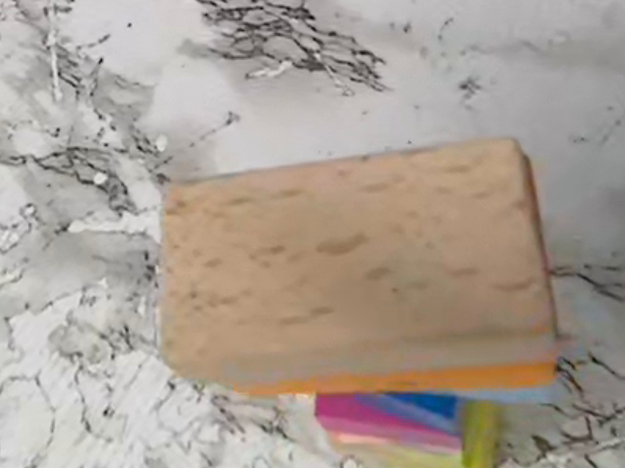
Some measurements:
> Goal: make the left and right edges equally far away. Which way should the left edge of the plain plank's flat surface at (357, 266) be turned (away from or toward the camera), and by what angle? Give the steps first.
Normal (right, down, forward): [-0.19, -0.31, -0.93]
Result: Turn it 9° toward the camera
